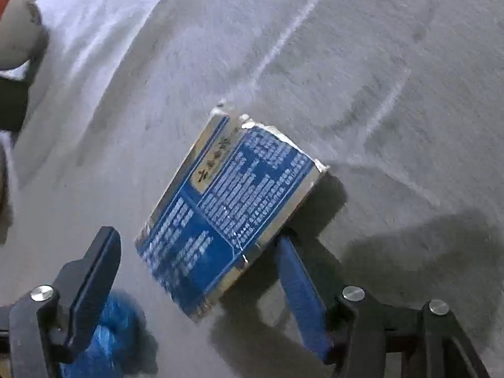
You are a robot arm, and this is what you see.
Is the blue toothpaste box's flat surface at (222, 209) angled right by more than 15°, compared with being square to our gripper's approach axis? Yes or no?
no
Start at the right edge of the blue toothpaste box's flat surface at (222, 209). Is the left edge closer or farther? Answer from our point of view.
farther
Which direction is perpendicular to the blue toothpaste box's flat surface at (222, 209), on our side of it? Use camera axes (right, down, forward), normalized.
(-0.42, -0.02, -0.91)
